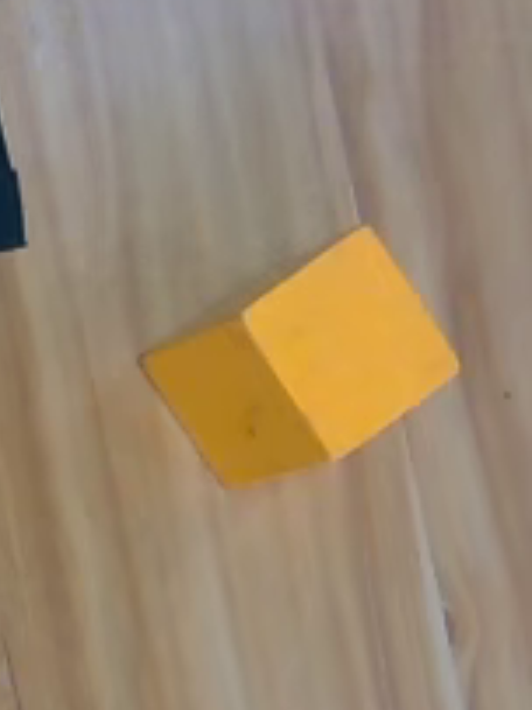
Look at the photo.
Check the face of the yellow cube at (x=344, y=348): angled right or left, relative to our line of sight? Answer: Right
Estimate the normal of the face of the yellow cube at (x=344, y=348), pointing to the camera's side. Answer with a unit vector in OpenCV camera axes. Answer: x=0.56, y=-0.23, z=-0.80
